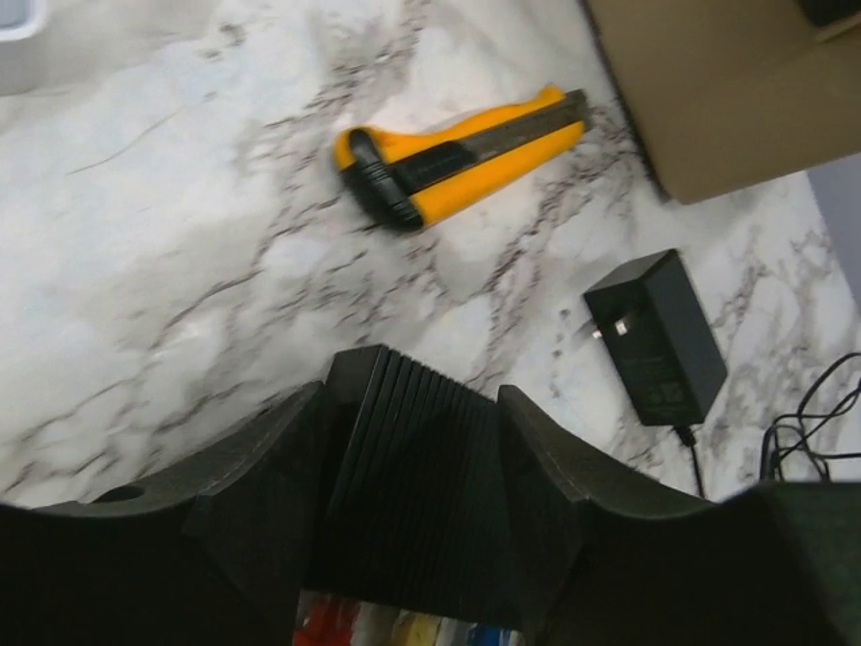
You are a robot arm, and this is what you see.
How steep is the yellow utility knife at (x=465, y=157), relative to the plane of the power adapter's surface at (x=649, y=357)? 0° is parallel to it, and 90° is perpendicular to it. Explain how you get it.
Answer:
Ends: left (x=351, y=205); right (x=588, y=107)
Axis, right to left (right, down, forward): (-0.67, 0.45, -0.60)
Other normal: (-0.67, 0.38, -0.64)
Result: 85°
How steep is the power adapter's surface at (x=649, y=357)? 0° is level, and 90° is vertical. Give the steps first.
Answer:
Normal (right, down, forward): (-0.67, 0.38, -0.64)
Up: (0.58, -0.17, -0.80)
Result: 87°
